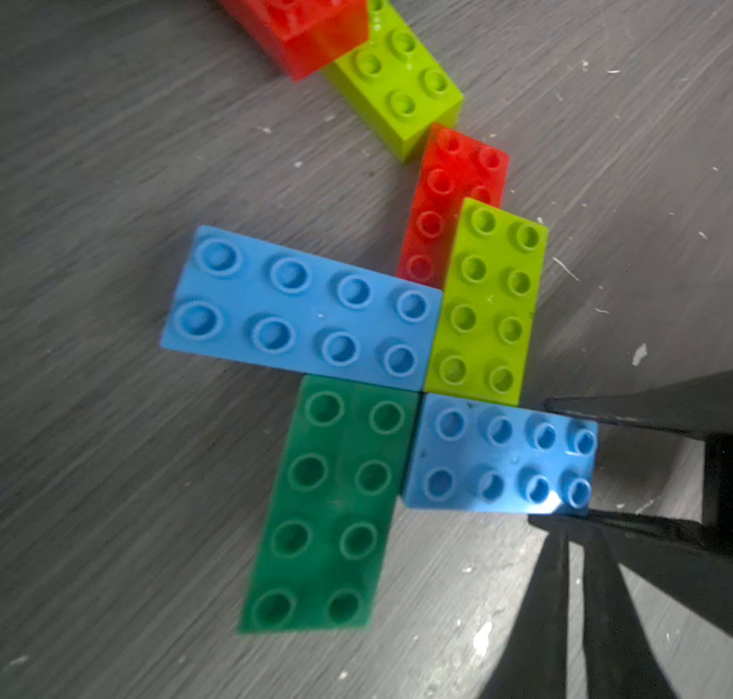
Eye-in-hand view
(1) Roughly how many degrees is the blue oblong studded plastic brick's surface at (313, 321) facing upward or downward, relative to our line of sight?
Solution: 5 deg upward.
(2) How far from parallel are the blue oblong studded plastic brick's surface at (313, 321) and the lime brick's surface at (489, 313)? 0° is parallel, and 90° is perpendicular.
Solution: 3 deg.
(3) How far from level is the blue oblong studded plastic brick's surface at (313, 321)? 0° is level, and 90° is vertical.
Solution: 3 deg.
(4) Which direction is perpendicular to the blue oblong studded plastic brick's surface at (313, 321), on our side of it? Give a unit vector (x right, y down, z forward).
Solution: x=-0.03, y=-0.02, z=-1.00
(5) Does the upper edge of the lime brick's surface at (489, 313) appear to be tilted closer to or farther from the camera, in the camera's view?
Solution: Farther from the camera.
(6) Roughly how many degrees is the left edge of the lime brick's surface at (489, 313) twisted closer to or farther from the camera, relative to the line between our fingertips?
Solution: 25 deg closer to the camera.
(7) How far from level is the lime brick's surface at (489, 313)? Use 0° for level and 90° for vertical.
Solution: 1 deg.
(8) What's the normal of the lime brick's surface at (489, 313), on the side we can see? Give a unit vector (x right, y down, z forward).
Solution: x=-0.04, y=-0.08, z=-1.00
